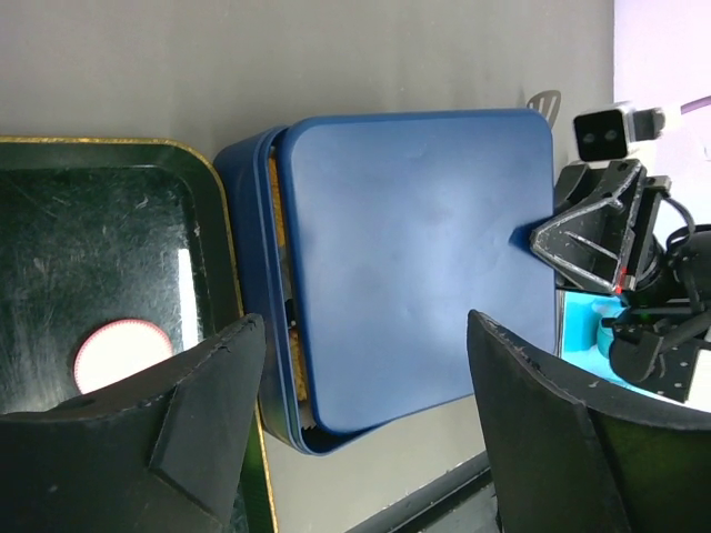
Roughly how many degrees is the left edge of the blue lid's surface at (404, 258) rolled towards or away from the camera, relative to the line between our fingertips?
27 degrees towards

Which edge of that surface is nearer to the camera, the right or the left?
Left

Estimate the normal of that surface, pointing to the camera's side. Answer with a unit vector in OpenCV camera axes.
(0.42, 0.11, -0.90)

